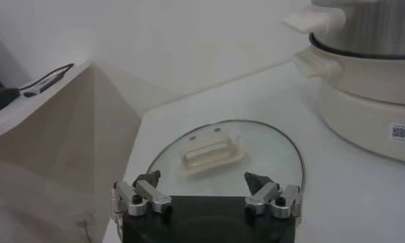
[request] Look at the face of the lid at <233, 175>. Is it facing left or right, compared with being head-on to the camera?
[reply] left
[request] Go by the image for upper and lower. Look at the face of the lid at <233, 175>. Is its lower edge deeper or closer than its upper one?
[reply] closer
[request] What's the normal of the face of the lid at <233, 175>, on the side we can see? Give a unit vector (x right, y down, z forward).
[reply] x=-0.30, y=-0.78, z=-0.55
